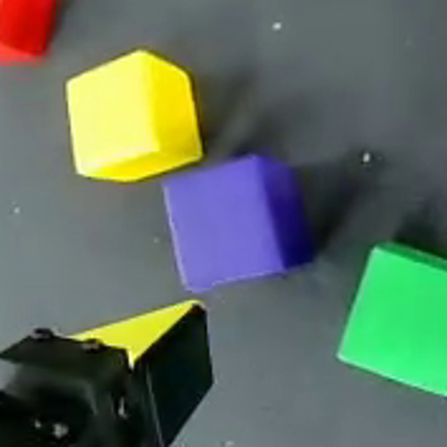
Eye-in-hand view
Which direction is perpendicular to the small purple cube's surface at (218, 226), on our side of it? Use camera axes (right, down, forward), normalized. x=-0.42, y=0.03, z=-0.91
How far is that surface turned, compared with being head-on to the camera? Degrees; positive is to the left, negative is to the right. 25
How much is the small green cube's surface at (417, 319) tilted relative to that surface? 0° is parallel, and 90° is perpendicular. 2°
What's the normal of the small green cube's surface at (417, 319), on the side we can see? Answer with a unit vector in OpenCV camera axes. x=-0.43, y=0.00, z=-0.90
